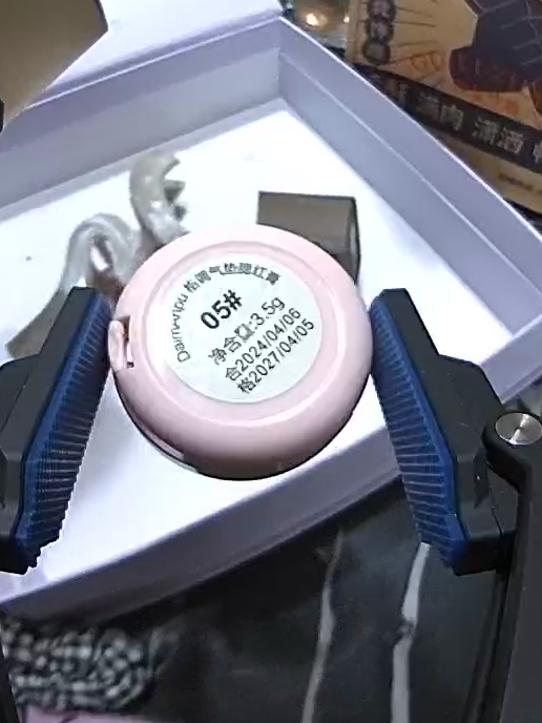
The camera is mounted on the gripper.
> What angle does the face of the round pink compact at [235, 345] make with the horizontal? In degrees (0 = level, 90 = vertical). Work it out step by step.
Normal (right, down, forward): [0.04, -0.33, -0.94]
Up: [-0.04, -0.48, -0.87]
Result: 11°
